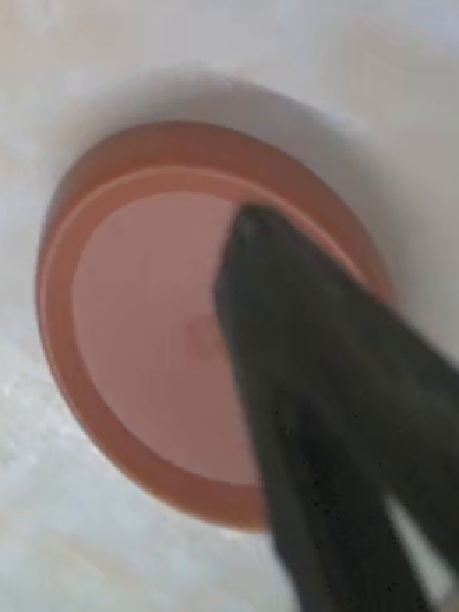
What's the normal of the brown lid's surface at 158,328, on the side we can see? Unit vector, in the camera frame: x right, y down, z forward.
(-0.01, 0.43, -0.90)
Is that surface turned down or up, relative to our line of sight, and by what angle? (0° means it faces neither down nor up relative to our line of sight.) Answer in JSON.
{"direction": "down", "degrees": 27}
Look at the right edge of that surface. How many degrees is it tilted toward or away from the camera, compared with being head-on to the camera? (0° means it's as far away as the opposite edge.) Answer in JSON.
{"direction": "toward", "degrees": 5}
